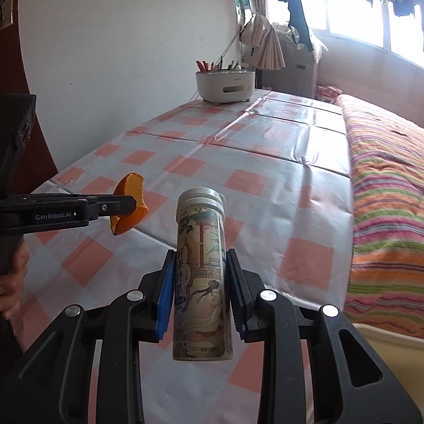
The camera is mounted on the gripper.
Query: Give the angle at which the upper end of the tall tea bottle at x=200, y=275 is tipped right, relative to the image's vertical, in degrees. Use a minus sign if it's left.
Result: 0
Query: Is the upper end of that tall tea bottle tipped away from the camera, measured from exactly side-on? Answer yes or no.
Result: Yes.
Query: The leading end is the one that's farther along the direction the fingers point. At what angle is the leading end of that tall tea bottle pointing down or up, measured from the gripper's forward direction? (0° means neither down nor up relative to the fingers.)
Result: 39° up.
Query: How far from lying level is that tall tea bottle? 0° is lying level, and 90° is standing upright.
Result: 12°.
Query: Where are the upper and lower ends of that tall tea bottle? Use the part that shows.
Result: x=200, y=187 and x=200, y=361
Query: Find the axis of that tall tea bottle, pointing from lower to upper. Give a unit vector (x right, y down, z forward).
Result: (-0.03, -0.82, 0.57)
